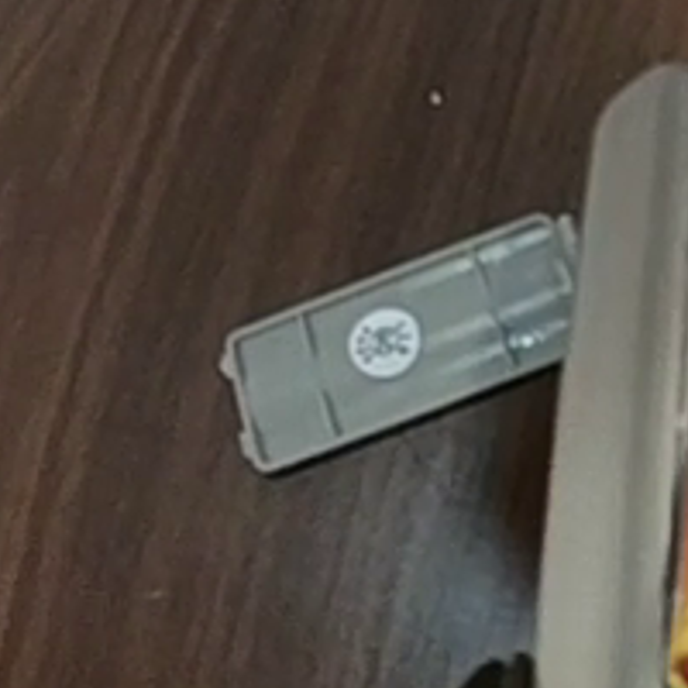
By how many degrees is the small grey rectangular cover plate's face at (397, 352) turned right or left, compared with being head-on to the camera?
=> left by 19°
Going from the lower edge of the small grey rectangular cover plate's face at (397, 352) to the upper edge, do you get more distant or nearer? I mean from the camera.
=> more distant
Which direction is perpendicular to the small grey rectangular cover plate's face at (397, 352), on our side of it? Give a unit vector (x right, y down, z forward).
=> [-0.33, -0.39, -0.86]
